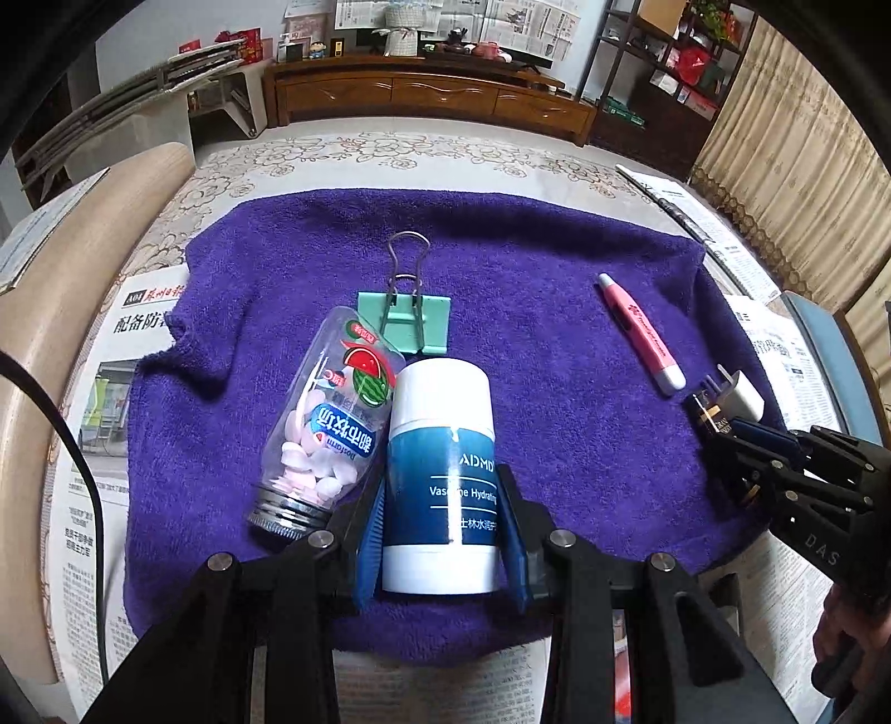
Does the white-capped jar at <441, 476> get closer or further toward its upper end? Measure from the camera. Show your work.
Ends: upper <446, 358>; lower <435, 594>
Axis, lower to upper (right, down, forward): (0.04, -0.85, 0.53)
Result: Further.
